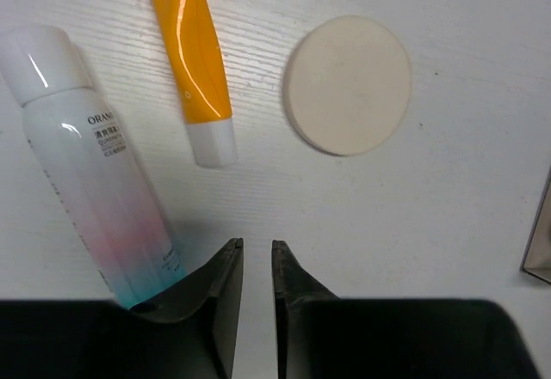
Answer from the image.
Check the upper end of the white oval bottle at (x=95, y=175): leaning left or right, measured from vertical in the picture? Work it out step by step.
Ends: upper (x=20, y=28); lower (x=154, y=294)
Result: left
